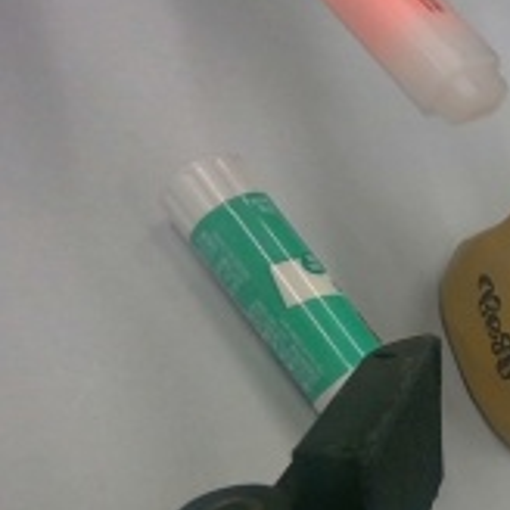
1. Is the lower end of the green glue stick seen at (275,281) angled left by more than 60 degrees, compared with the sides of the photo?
No
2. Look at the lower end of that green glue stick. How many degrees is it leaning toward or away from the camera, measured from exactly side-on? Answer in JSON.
{"direction": "toward", "degrees": 18}
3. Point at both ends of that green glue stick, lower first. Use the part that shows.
(356,384) and (186,167)
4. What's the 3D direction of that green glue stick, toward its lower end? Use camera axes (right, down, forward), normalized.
[0.55, 0.76, -0.34]
